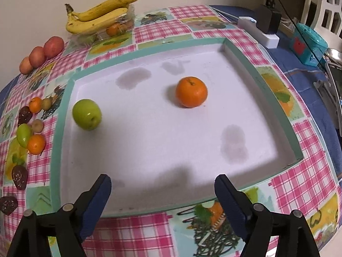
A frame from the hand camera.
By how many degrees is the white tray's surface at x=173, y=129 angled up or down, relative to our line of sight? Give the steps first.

Normal (right, down, forward): x=-0.10, y=-0.47, z=-0.88
Result: 27 degrees up

